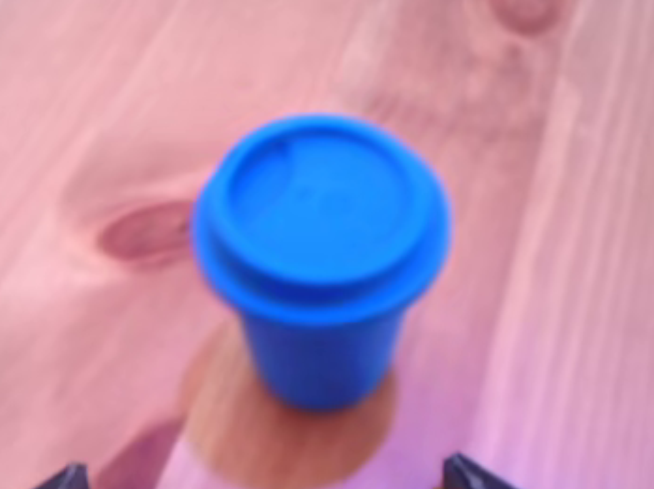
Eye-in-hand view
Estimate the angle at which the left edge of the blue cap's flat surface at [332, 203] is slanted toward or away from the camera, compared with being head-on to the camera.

1 degree toward

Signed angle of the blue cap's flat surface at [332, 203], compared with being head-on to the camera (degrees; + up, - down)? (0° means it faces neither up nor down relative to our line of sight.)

40

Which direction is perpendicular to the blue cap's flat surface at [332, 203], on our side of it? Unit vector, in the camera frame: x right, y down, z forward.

[0.01, -0.61, -0.80]

